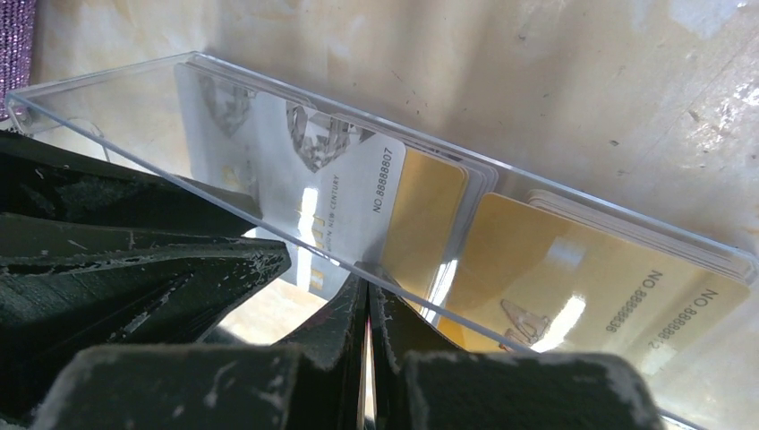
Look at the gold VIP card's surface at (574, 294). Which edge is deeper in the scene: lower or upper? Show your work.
Normal (right, down, forward): [-0.40, 0.47, -0.78]
Result: lower
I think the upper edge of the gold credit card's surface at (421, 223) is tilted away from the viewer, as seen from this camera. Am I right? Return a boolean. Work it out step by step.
Normal (right, down, forward): [-0.39, 0.41, -0.82]
Result: false
